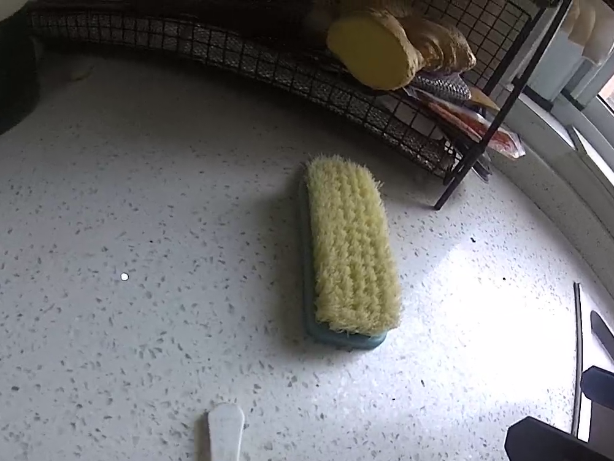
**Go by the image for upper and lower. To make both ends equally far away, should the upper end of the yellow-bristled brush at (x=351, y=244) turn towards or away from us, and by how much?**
turn it towards us by 36°

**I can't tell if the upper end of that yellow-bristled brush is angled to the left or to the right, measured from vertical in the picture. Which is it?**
left

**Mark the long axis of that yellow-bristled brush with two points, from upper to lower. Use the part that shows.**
(x=334, y=154) and (x=362, y=337)

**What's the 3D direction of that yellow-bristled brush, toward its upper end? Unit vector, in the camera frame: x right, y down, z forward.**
x=-0.06, y=-0.81, z=0.59

